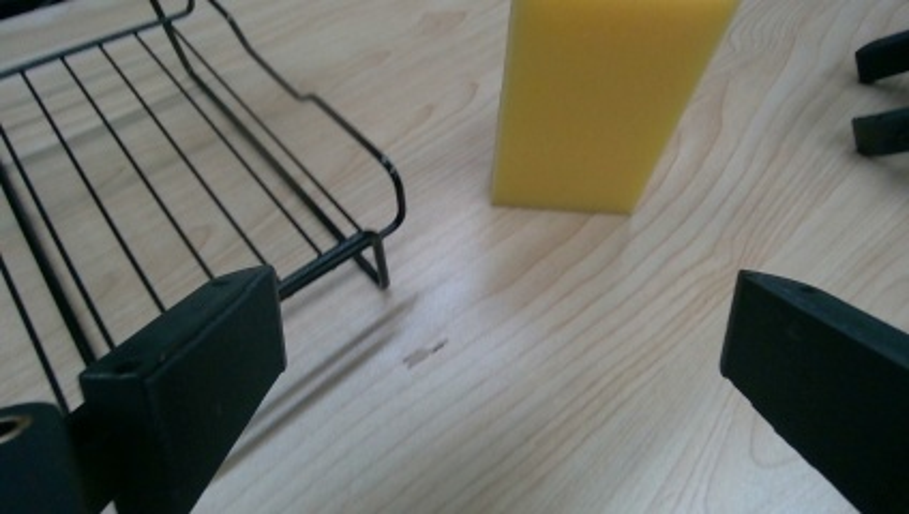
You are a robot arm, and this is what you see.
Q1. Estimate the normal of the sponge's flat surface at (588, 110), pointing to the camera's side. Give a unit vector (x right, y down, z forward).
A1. [-0.07, 0.83, -0.56]

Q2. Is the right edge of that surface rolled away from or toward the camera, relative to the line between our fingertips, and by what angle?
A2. 4 deg toward the camera

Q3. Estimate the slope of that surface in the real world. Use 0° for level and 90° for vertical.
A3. 88 deg

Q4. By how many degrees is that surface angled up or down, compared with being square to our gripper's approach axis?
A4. 39 deg down

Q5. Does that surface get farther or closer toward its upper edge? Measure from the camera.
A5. closer

